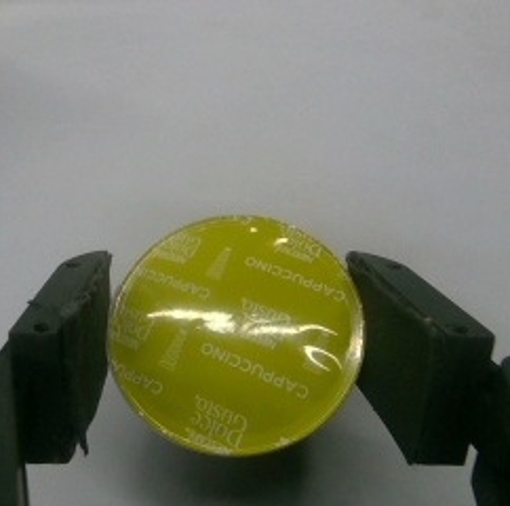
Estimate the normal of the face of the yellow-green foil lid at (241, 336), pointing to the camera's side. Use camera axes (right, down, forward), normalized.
[-0.01, -0.39, -0.92]

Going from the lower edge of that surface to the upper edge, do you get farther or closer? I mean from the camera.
farther

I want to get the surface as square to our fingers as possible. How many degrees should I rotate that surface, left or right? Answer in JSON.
{"turn": "right", "degrees": 12}

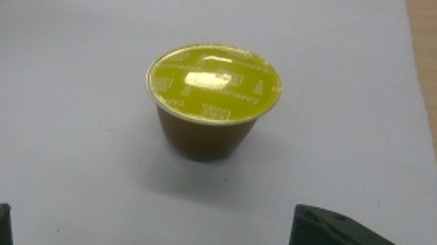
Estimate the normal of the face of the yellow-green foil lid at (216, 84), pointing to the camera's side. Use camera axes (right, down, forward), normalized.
[0.16, -0.72, -0.68]

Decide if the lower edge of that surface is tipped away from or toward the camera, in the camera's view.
toward

